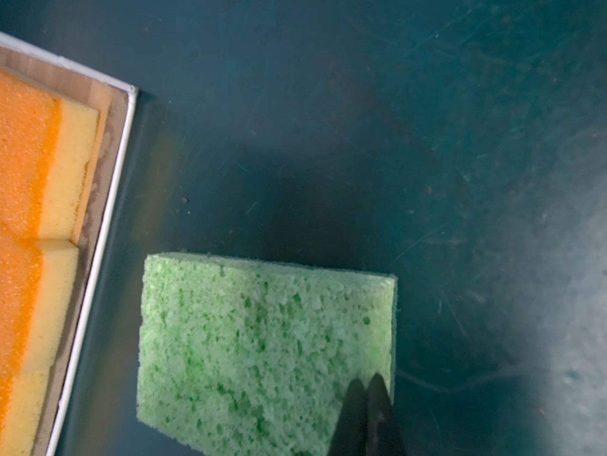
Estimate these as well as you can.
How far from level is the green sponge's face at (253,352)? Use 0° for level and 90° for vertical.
2 degrees
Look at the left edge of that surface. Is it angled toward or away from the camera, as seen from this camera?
away from the camera
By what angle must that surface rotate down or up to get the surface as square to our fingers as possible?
turn it down by 29 degrees
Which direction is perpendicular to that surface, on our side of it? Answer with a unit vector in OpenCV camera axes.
(-0.52, -0.02, -0.85)
